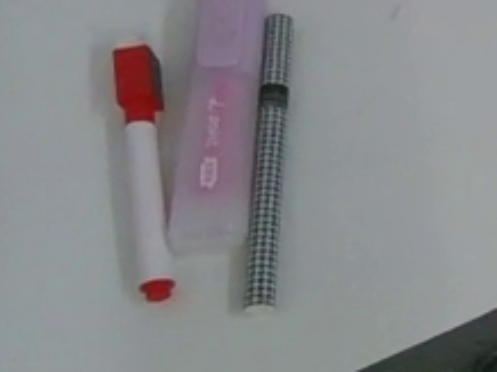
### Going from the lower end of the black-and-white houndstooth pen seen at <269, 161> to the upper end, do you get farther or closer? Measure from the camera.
Farther

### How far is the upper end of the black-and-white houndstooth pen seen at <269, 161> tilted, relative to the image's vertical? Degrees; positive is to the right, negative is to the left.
4

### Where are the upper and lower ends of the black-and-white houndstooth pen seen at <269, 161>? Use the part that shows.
<279, 14> and <259, 311>

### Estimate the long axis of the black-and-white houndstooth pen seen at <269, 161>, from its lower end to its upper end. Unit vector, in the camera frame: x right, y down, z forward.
x=0.04, y=-0.89, z=0.45

